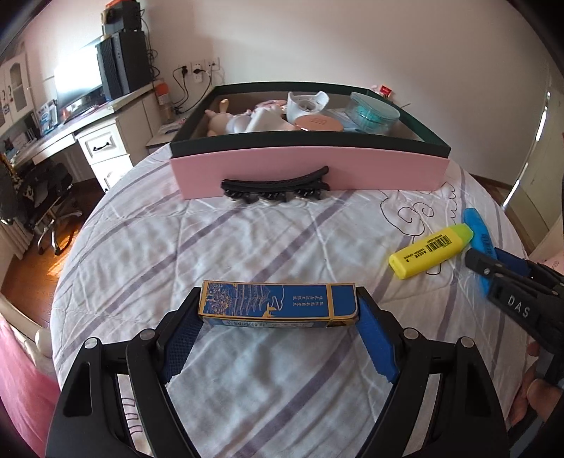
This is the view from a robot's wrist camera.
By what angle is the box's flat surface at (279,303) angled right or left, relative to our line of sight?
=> 3° right
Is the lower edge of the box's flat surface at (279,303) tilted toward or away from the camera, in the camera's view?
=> Toward
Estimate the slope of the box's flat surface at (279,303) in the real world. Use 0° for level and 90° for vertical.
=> 3°
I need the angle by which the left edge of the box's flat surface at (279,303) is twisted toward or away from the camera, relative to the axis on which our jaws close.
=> 1° toward
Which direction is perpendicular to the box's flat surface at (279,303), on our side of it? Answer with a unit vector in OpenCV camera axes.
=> [0.05, -0.63, -0.77]
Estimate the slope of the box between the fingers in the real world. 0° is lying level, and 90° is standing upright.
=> 2°
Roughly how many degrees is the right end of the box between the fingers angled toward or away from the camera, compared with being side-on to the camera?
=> 3° away
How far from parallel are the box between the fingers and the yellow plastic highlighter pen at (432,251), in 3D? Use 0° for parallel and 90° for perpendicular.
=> 17°
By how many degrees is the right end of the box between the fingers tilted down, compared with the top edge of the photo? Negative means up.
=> 1
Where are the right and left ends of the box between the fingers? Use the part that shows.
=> (357,304) and (198,302)
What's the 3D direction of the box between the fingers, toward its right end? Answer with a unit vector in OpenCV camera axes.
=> [1.00, 0.03, 0.05]
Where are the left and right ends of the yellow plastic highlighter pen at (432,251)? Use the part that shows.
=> (392,271) and (471,229)
